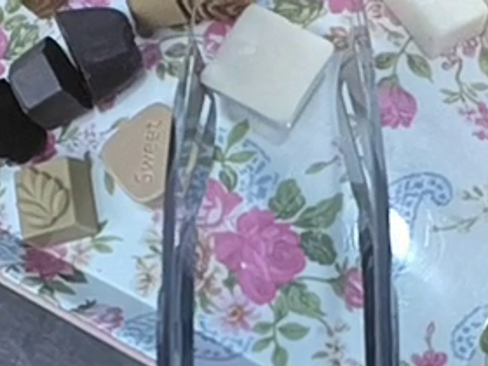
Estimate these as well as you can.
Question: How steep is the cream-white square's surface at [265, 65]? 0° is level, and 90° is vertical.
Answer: 6 degrees.

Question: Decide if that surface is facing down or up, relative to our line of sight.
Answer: Up.

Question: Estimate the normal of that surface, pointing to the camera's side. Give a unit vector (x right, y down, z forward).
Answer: x=-0.07, y=-0.15, z=-0.99

